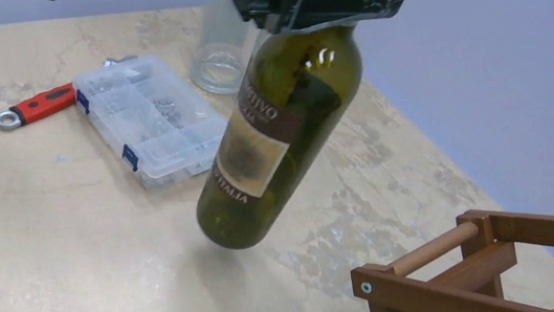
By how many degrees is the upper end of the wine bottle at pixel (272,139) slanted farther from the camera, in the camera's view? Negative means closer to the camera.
-36

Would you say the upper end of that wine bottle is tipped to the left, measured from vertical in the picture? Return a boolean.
false

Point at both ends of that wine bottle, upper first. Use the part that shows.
(334,17) and (218,244)

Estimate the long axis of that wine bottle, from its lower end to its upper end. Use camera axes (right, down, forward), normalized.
[0.37, -0.73, -0.57]

